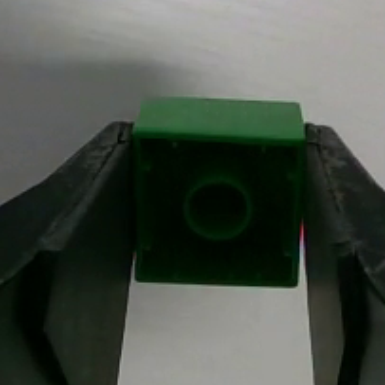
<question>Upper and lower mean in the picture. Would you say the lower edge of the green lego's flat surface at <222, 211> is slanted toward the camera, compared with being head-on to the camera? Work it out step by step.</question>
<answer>Normal (right, down, forward): x=-0.05, y=0.48, z=-0.88
Result: No</answer>
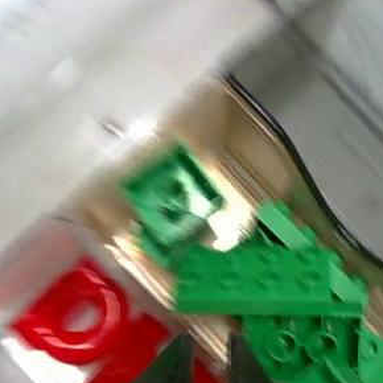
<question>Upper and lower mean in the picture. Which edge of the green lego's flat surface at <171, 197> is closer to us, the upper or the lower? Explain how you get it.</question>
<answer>Normal (right, down, forward): x=0.03, y=-0.29, z=-0.96
Result: Lower</answer>
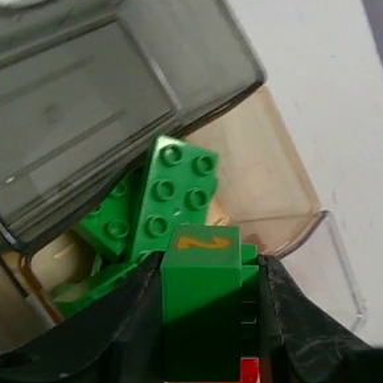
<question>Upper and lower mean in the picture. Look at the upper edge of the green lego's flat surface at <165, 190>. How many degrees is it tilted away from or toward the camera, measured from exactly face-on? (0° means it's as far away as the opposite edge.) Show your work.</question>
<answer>Normal (right, down, forward): x=0.50, y=-0.04, z=-0.87
Result: 3° away</answer>
